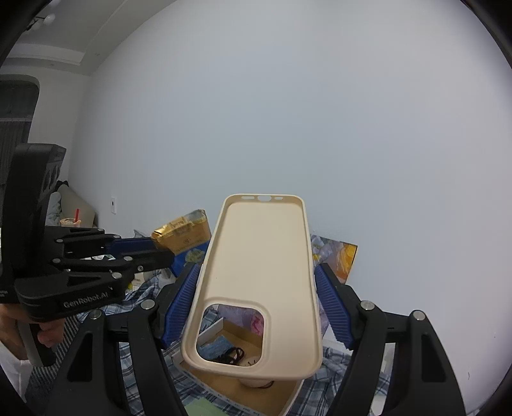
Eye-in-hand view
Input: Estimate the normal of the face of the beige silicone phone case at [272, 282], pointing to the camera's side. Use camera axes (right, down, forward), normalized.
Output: (0.03, -0.77, -0.64)
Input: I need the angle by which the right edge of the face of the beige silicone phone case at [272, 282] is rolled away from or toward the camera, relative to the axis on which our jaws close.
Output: 1 deg away from the camera
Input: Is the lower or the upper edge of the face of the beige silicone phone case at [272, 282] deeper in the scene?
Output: The upper edge
